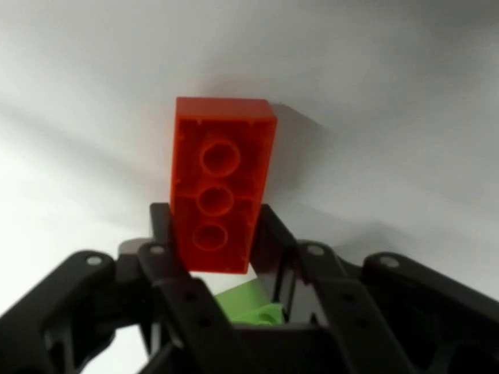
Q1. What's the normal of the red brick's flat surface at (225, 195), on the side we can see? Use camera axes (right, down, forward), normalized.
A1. (0.14, 0.41, -0.90)

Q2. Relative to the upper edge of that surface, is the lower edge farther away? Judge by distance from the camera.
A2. yep

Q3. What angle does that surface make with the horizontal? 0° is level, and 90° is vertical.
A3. 7°

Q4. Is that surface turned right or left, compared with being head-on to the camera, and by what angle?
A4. 6° right

